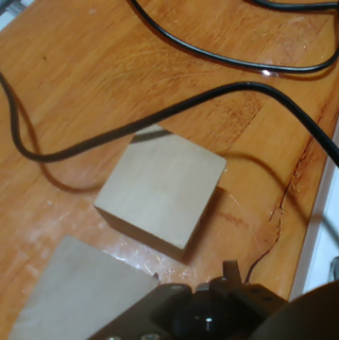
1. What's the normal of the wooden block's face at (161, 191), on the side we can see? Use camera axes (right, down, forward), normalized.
(0.01, -0.28, -0.96)
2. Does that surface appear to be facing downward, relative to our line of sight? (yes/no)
No.
